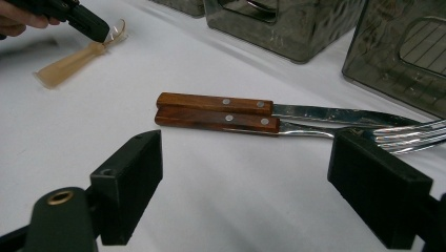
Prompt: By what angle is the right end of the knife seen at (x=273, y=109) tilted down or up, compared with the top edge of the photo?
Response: 5 degrees down.

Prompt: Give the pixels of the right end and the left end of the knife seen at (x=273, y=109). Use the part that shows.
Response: (x=418, y=123) and (x=157, y=98)

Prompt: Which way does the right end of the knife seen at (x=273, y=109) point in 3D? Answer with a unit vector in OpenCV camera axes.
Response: x=0.98, y=0.11, z=-0.17

